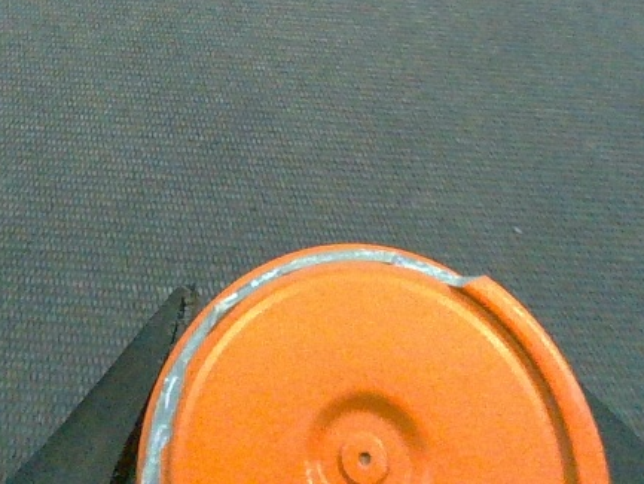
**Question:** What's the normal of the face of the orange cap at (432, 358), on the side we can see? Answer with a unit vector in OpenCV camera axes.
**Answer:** x=0.11, y=-0.39, z=-0.92

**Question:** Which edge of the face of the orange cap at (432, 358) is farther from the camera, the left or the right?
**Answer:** The right edge.

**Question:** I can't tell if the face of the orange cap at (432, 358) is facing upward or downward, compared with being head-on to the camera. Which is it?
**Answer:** Upward.

